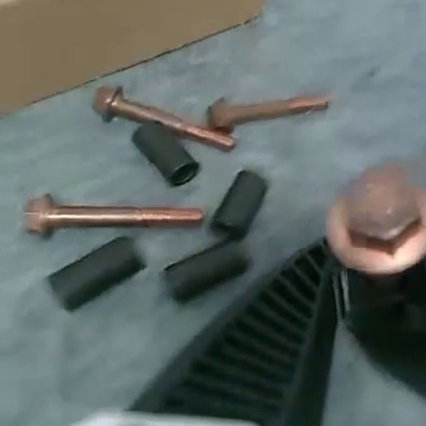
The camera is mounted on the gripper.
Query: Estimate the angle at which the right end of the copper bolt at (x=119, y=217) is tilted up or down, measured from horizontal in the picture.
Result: down by 1 degree
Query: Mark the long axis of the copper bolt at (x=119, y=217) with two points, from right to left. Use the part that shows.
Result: (x=203, y=218) and (x=24, y=216)
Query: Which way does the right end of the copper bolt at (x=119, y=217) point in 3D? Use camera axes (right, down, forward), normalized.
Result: [0.99, 0.03, 0.12]
